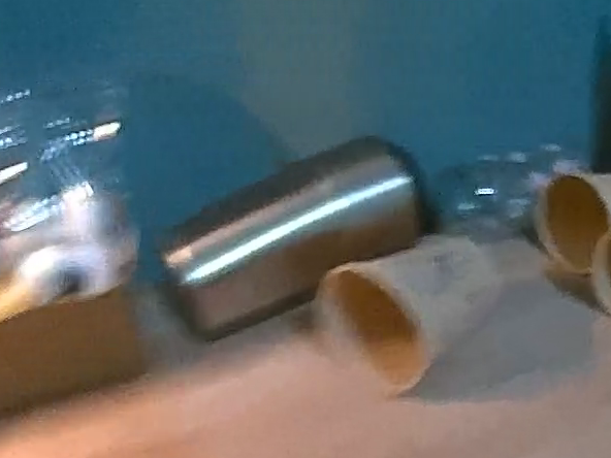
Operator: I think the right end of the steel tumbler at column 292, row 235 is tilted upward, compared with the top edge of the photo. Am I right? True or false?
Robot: True
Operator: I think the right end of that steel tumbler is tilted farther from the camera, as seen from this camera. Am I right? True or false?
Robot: True
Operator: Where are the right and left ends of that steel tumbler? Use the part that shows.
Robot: column 417, row 172 and column 171, row 304
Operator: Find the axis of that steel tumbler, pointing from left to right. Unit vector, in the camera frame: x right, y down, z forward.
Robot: x=0.86, y=-0.45, z=0.24
